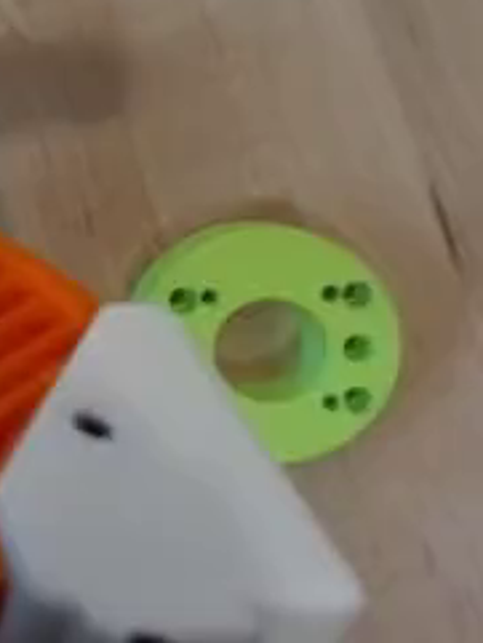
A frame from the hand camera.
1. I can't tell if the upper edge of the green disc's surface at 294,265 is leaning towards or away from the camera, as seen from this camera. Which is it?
Towards.
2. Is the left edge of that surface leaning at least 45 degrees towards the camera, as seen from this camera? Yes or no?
No.
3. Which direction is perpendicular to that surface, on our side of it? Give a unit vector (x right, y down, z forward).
x=0.37, y=0.24, z=-0.90
